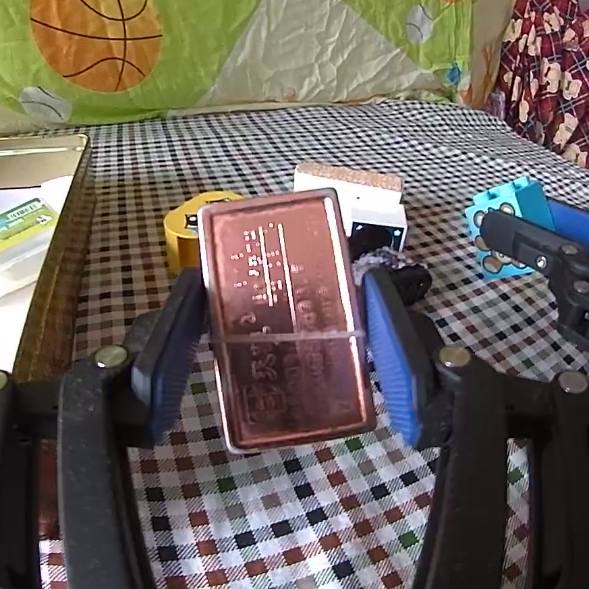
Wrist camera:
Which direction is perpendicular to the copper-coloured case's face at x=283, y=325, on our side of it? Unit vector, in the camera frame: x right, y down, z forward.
(0.04, -0.10, -0.99)
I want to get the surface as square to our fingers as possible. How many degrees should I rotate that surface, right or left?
0 degrees
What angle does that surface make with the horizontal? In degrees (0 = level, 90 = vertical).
43 degrees
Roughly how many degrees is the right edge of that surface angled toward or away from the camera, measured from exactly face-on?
away by 1 degree
